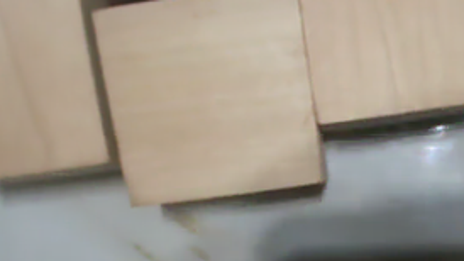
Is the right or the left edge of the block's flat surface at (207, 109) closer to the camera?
Right

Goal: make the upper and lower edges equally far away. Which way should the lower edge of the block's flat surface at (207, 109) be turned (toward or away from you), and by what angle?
Turn it 4° away from me

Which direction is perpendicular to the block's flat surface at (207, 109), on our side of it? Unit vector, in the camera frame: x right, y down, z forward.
(-0.15, -0.04, -0.99)

